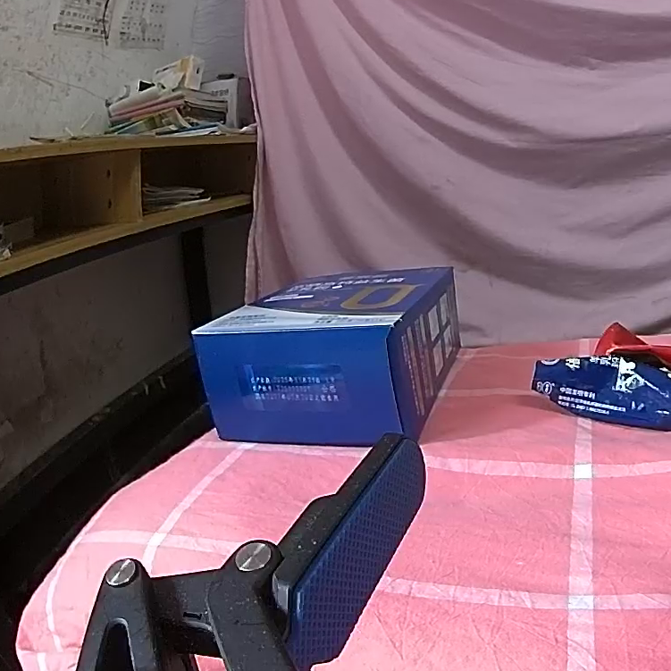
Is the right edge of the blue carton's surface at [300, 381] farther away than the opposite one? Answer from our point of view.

no

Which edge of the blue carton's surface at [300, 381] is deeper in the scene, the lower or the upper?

lower

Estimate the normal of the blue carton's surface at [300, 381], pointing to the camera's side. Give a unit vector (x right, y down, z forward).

(-0.34, 0.29, -0.89)

